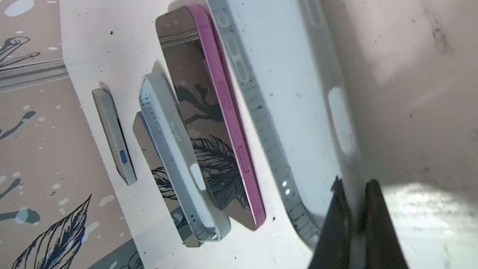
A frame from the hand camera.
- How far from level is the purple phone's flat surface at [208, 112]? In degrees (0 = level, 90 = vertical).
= 5°
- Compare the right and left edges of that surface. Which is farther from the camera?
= the left edge
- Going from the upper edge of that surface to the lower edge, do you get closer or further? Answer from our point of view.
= further
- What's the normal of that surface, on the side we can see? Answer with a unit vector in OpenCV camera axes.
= x=-0.77, y=0.45, z=-0.45
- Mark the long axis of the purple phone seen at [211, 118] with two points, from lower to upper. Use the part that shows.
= [246, 234] and [177, 7]
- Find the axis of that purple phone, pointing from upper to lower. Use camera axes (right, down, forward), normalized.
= x=0.31, y=0.89, z=0.34
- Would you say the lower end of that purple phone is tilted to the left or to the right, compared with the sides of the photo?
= to the right
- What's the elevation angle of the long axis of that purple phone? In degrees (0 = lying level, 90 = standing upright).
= 2°
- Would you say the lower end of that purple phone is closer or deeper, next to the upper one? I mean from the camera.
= deeper
